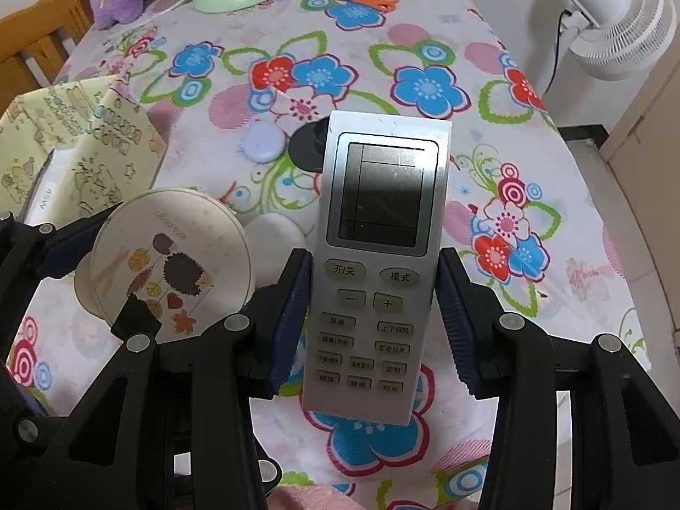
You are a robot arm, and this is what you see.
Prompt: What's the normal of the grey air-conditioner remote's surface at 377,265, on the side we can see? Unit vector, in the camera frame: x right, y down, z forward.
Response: [-0.17, 0.13, -0.98]

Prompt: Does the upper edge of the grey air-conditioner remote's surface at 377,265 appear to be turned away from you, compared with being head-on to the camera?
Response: nope

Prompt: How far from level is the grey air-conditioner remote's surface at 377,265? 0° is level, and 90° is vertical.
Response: 28°

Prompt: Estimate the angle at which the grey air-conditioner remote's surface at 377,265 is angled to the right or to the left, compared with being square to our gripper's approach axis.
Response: 5° to the left

